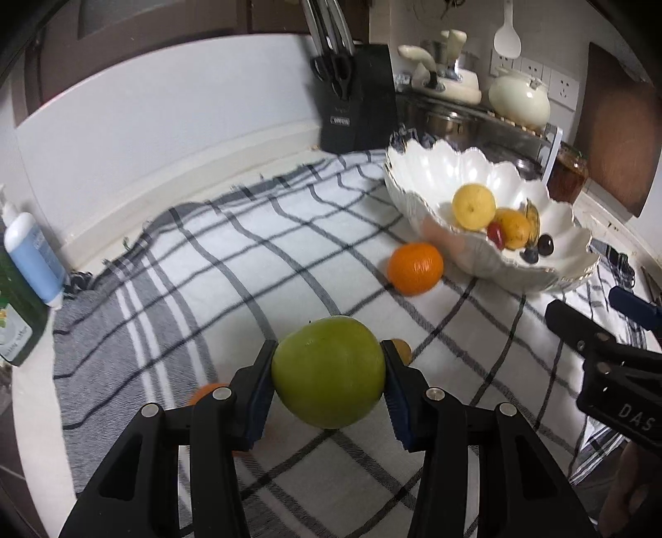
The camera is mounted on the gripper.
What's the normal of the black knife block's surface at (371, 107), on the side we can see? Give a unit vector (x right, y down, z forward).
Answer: [0.71, 0.51, -0.49]
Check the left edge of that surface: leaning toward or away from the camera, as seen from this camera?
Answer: Toward.
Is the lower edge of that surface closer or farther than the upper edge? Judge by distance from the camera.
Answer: Farther.
